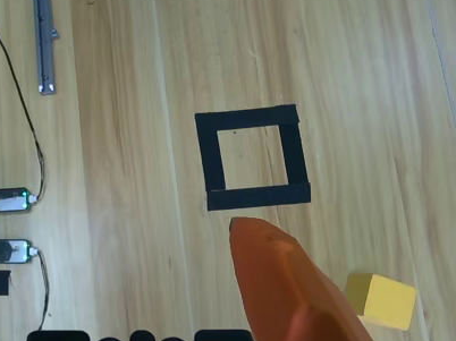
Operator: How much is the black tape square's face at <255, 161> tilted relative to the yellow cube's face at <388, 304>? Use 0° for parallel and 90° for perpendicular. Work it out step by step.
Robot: Normal (right, down, forward): (0.23, -0.23, -0.94)
Other normal: (0.24, -0.22, -0.95)
Result: 1 deg
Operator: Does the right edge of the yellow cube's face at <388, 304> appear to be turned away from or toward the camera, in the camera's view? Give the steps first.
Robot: Normal (right, down, forward): (0.24, -0.22, -0.95)
Result: away from the camera
